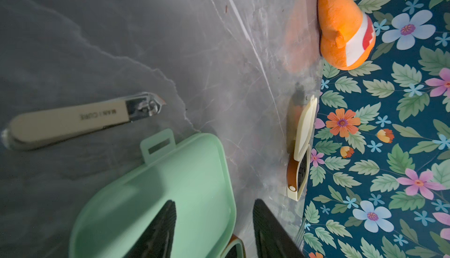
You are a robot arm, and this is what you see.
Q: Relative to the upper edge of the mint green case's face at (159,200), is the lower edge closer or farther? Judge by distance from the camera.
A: farther
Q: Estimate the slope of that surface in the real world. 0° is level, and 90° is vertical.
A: 2°
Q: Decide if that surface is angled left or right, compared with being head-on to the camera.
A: right
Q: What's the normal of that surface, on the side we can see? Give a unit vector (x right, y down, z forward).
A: [0.76, 0.14, -0.63]
